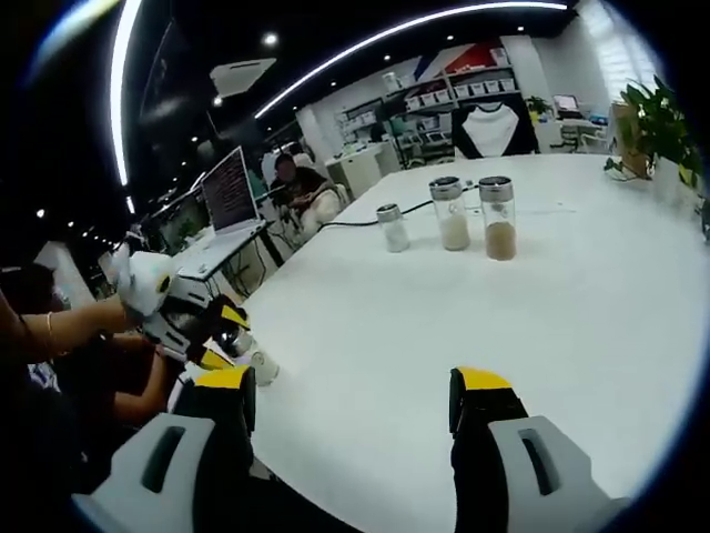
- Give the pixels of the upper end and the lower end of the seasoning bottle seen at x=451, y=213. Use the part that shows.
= x=442, y=177 and x=458, y=250
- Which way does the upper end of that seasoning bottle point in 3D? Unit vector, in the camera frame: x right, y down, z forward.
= x=-0.36, y=-0.81, z=-0.46
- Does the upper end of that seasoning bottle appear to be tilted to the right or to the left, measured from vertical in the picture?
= left
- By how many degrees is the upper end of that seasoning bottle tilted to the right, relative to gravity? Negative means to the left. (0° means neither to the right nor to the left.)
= -1
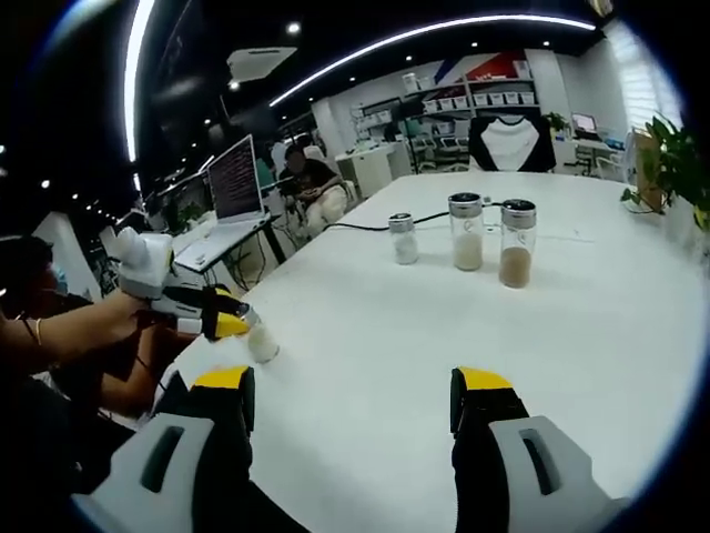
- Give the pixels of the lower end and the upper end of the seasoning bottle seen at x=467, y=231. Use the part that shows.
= x=468, y=270 and x=463, y=192
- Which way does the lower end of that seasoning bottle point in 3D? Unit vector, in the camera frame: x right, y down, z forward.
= x=0.25, y=0.84, z=0.47
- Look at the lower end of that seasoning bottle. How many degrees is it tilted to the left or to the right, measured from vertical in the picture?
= 3° right
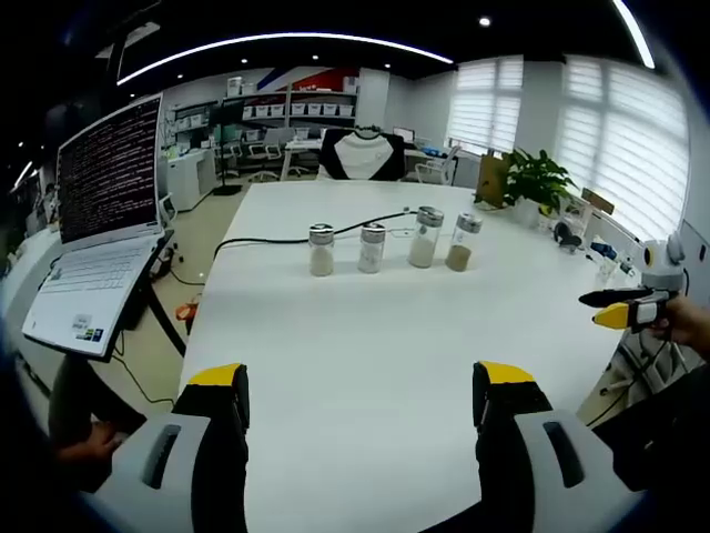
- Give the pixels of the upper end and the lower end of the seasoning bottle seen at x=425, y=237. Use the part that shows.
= x=432, y=207 and x=418, y=267
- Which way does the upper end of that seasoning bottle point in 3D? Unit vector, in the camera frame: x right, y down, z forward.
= x=0.07, y=-0.84, z=-0.54
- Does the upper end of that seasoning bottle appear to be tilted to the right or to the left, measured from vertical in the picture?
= right
